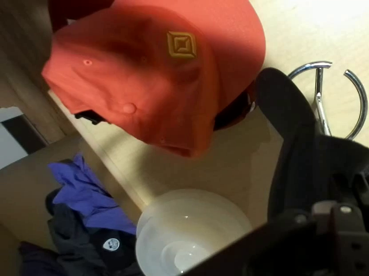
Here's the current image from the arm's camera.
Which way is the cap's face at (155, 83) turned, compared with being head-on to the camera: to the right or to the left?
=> Left.
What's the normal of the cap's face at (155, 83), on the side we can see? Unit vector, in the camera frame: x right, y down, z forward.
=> x=-0.24, y=0.09, z=-0.97
